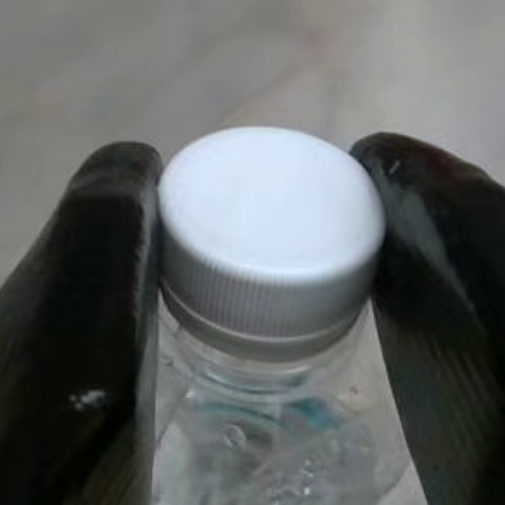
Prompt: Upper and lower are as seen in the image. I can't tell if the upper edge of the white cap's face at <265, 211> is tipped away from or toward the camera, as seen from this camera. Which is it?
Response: away

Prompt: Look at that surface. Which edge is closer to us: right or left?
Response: left

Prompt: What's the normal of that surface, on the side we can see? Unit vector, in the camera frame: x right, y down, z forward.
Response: [0.11, -0.69, -0.71]

